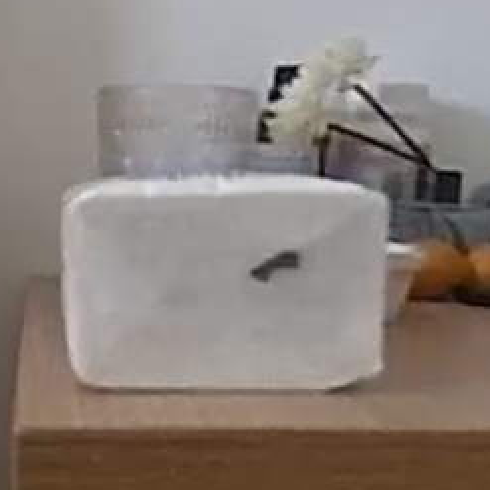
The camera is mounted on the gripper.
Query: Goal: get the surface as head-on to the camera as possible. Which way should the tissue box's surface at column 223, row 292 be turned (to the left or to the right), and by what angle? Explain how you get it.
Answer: Normal (right, down, forward): [0.13, 0.01, -0.99]
Result: turn it left by 7°
